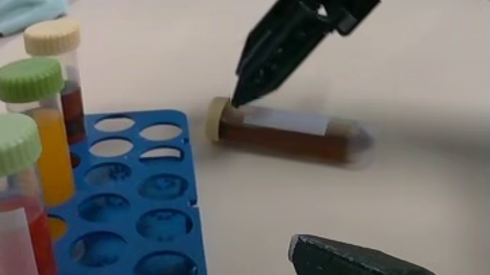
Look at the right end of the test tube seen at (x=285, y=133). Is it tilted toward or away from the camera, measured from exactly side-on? toward
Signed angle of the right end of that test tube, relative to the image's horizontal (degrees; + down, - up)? 10
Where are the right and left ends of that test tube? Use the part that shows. (x=371, y=147) and (x=206, y=119)
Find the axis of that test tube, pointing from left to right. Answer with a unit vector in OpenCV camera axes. (0.95, 0.19, -0.24)
